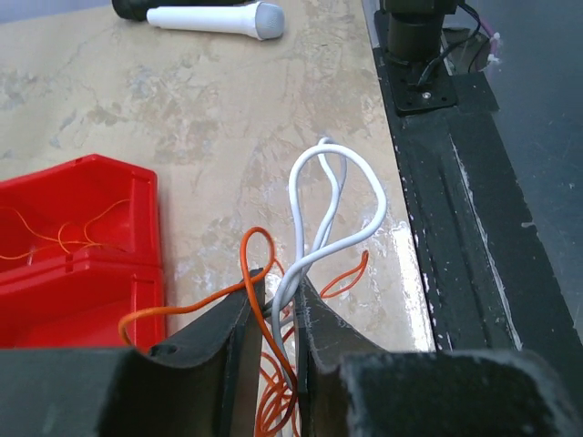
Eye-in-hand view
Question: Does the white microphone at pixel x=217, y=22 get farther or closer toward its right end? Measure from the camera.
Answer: Closer

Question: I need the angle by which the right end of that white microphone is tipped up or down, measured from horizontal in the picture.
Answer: Down by 3°

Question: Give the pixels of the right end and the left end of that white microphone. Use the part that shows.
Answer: x=283, y=25 and x=147, y=18

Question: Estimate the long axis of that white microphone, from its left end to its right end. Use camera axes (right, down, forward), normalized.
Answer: [0.90, 0.24, -0.37]

